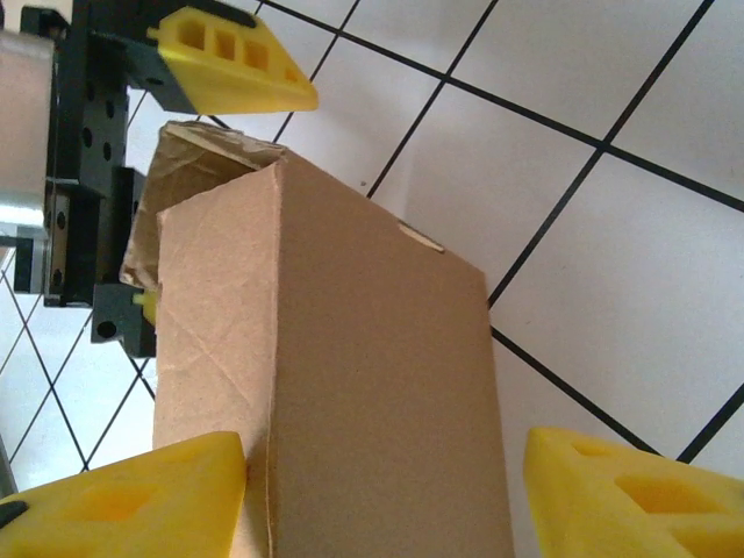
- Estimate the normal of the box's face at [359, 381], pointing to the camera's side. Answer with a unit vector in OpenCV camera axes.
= (0.84, -0.21, -0.50)
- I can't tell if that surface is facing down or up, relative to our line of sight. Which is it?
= Up.
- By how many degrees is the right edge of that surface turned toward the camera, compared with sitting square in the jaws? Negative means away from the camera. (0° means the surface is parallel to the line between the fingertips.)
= -58
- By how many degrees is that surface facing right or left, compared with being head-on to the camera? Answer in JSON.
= {"direction": "right", "degrees": 56}
